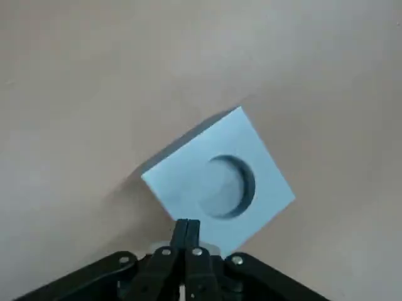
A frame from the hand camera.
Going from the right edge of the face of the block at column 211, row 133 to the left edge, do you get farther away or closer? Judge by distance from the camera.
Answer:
Closer.
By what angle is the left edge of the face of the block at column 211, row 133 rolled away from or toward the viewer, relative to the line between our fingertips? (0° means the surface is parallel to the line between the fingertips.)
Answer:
Toward by 15 degrees.
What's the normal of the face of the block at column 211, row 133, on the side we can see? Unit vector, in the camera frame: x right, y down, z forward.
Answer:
x=0.24, y=0.02, z=-0.97
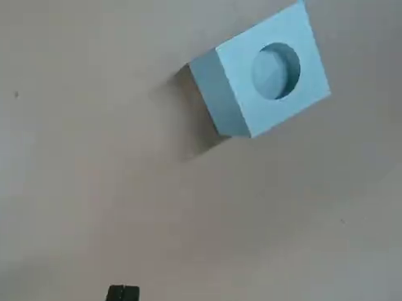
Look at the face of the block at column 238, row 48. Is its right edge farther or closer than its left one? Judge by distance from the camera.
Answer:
Farther.
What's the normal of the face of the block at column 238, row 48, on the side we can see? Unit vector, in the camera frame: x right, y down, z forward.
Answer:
x=0.31, y=0.11, z=-0.94
